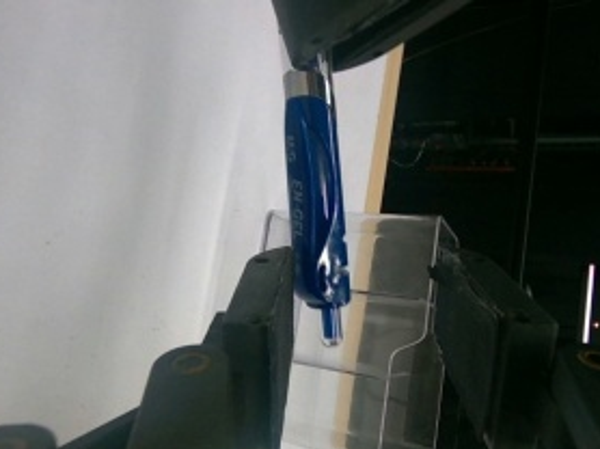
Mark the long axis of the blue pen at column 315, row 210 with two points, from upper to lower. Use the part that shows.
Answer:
column 302, row 69 and column 327, row 345
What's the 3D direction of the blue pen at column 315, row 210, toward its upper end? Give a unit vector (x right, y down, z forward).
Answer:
(-0.09, -0.99, -0.10)
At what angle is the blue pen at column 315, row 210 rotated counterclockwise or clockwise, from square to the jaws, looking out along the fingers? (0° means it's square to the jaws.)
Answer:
5° CCW
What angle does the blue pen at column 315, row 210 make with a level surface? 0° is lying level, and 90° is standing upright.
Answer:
5°
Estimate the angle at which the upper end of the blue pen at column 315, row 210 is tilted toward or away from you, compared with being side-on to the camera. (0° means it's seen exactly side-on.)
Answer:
5° toward
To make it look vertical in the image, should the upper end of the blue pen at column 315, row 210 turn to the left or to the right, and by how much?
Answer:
Turn it 5° right
